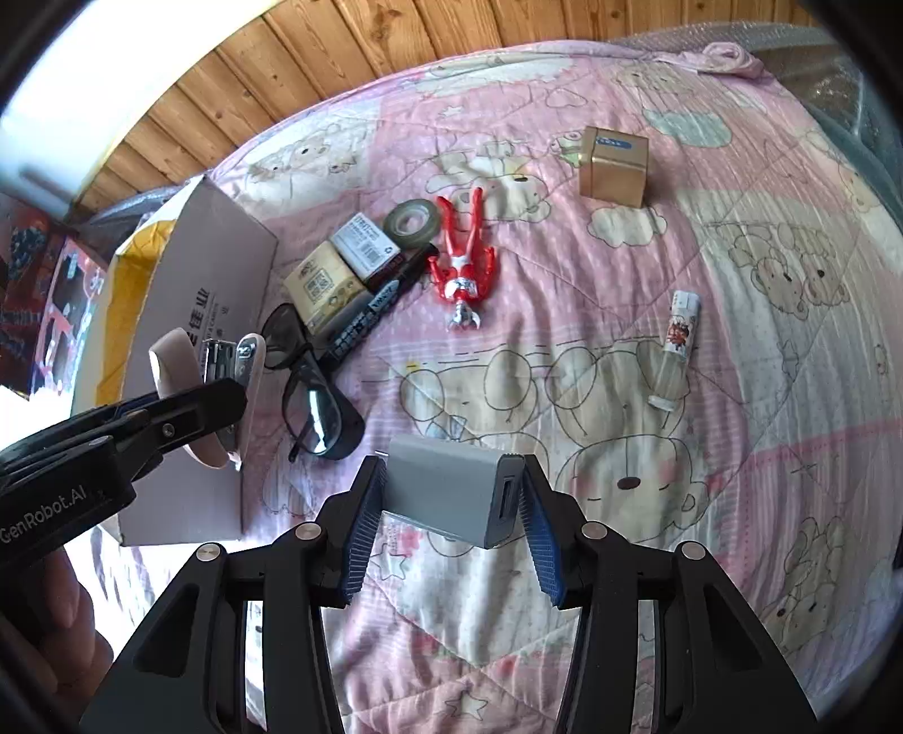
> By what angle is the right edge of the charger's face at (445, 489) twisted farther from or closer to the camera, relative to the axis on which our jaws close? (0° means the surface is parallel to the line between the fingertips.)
closer by 32°
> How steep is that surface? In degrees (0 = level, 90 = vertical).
16°
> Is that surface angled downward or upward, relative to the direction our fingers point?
up
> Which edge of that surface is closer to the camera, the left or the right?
right
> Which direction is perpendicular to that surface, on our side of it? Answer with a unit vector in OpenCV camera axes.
x=-0.51, y=-0.20, z=-0.84
